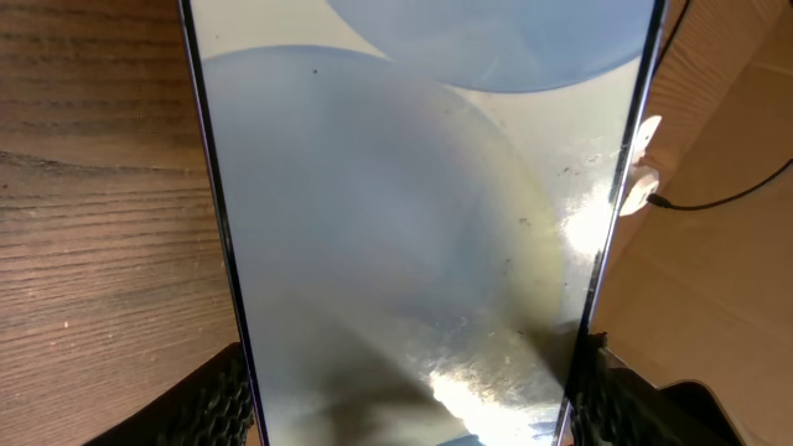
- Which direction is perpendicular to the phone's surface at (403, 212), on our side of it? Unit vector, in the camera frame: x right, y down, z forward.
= [0.03, 0.42, -0.91]
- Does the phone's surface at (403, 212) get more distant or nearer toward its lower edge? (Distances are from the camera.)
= More distant.
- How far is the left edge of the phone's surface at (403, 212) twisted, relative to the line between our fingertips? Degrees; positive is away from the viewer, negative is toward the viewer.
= -2
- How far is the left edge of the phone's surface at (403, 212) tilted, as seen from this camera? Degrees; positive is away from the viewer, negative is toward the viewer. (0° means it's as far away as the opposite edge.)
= -3
